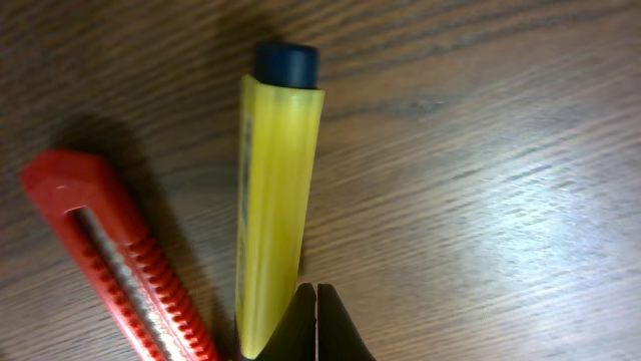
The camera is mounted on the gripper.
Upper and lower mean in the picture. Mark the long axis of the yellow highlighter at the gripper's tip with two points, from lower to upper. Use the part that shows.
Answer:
(261,359) and (287,43)
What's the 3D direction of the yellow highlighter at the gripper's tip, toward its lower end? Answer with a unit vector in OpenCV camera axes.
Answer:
[-0.12, 0.93, 0.35]
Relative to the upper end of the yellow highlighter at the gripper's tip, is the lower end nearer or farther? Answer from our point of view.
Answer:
Farther.
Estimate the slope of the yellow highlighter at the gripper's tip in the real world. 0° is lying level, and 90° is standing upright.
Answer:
1 deg.
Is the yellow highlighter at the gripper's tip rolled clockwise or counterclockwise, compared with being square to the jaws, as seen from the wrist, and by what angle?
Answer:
7 deg clockwise.
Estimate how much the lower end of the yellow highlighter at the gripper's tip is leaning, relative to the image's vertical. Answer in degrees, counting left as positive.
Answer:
5
